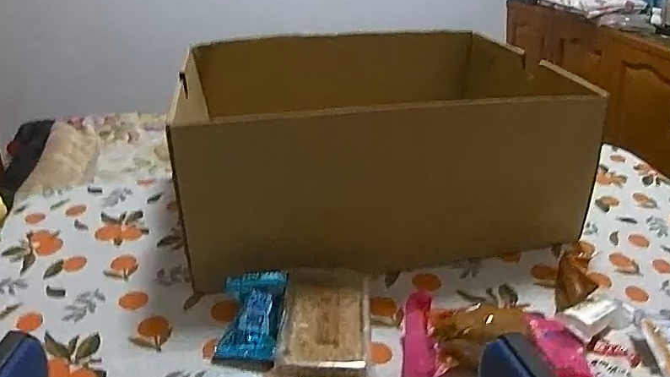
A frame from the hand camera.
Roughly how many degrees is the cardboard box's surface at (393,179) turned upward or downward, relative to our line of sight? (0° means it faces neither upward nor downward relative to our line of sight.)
Down by 30°.
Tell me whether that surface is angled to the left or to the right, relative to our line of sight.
Right.
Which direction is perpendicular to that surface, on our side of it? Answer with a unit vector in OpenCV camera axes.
(0.21, 0.49, -0.85)
